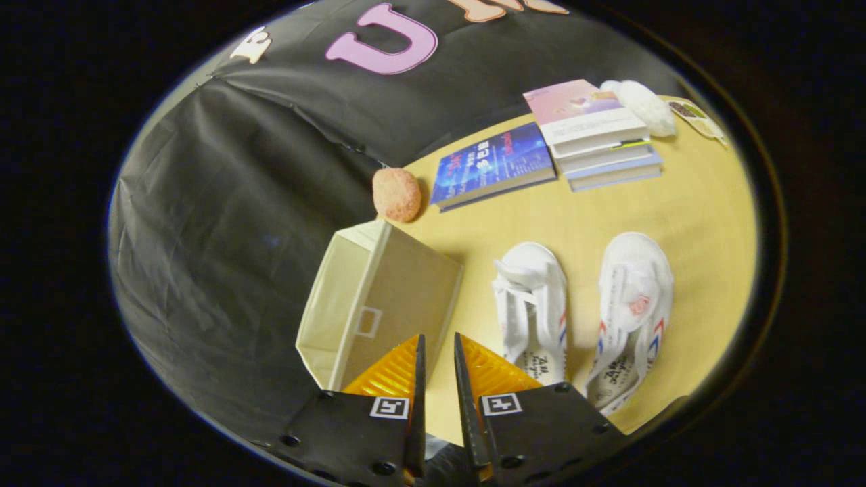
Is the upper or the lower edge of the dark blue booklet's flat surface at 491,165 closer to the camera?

the lower edge

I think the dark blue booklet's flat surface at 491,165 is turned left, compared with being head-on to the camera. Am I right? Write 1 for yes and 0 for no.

1

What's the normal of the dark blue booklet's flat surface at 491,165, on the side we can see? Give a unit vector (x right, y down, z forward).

x=-0.67, y=-0.38, z=-0.63

